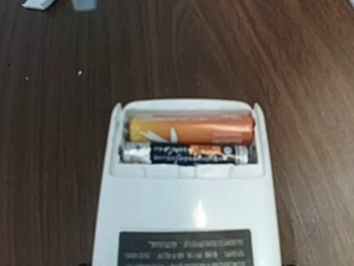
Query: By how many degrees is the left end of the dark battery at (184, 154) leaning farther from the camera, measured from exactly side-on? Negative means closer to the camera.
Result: 2
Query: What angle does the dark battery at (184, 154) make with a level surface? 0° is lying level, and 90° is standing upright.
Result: 14°
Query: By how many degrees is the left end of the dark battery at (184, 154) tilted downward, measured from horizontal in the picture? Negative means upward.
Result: -1
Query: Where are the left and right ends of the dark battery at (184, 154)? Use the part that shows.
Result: (120, 153) and (248, 154)
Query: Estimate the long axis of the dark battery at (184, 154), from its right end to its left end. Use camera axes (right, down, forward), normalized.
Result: [-1.00, -0.01, 0.06]
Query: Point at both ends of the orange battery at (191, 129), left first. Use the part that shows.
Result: (129, 127) and (253, 131)
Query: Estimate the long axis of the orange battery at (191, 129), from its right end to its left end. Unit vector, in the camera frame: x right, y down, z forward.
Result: [-0.99, -0.03, 0.11]
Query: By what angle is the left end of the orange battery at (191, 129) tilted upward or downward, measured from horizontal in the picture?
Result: 2° upward
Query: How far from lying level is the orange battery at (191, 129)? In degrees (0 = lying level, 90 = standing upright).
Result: 12°
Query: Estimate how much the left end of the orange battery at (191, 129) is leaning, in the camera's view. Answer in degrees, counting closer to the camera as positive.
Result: -4
